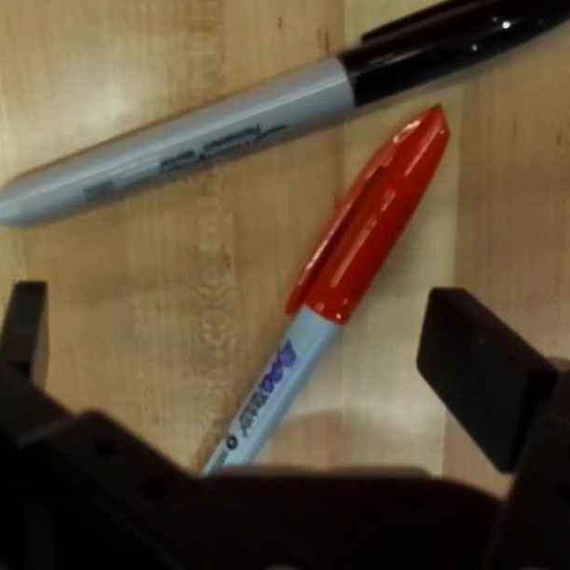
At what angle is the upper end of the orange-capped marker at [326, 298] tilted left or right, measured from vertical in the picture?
right by 30 deg
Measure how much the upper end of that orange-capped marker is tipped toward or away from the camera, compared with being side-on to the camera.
toward by 12 deg
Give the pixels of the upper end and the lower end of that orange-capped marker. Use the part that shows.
[438, 105] and [219, 483]
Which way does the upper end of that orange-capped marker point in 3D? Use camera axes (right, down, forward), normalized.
[0.47, -0.86, -0.21]
